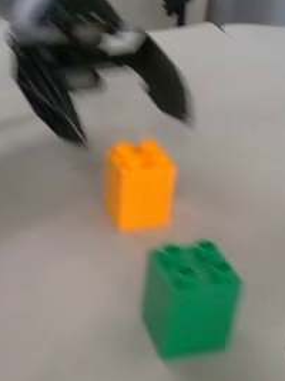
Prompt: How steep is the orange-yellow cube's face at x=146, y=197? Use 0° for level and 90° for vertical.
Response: 89 degrees

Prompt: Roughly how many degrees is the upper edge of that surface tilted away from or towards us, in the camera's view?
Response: towards us by 31 degrees

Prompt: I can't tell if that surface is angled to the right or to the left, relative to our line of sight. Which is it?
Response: to the right

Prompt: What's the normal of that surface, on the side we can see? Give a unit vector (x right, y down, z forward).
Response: x=0.32, y=0.48, z=-0.82

